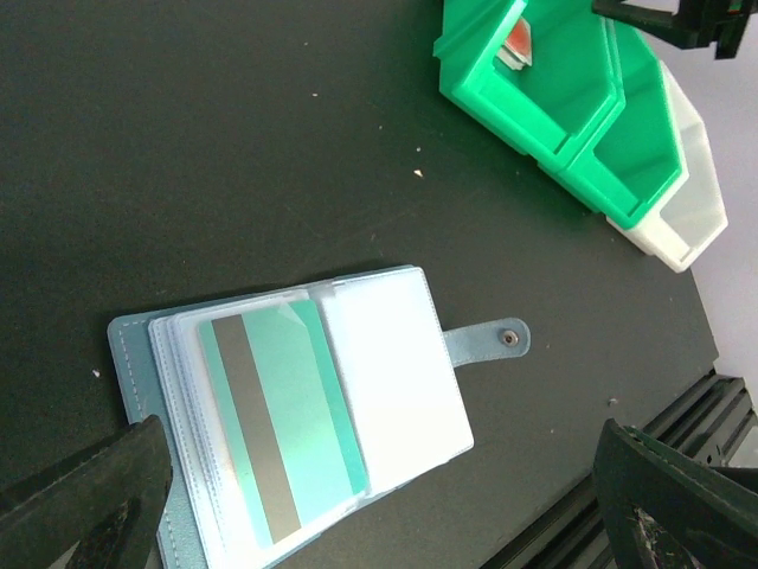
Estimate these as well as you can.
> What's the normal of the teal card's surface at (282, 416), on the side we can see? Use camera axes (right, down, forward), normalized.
(0.62, -0.25, -0.74)
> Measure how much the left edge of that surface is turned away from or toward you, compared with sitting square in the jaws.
40 degrees toward.
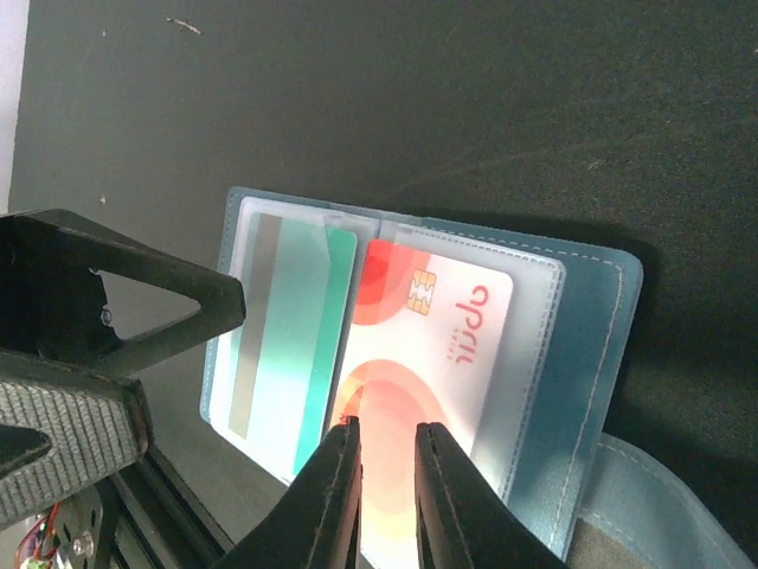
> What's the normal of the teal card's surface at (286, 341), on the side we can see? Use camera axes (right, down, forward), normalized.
(-0.64, -0.01, -0.77)
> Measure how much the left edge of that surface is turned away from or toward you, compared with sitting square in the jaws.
39 degrees away.
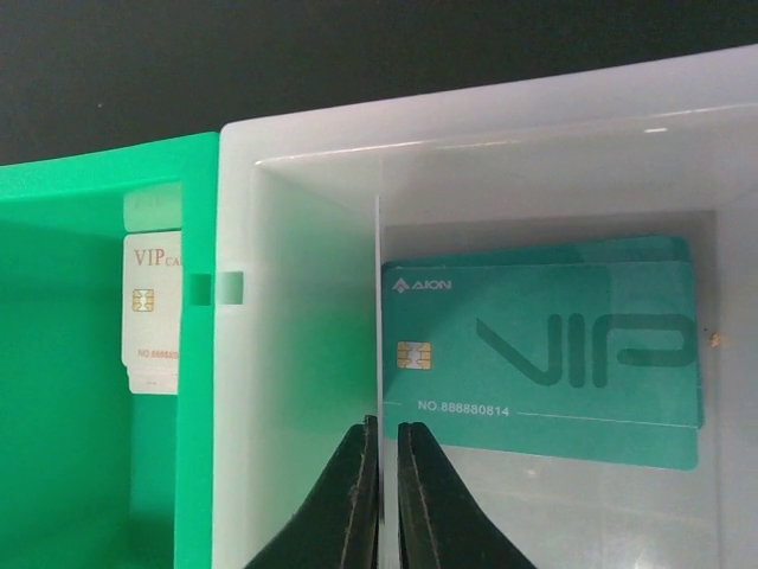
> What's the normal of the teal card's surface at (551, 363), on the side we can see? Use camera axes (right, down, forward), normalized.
(-0.28, -0.02, -0.96)
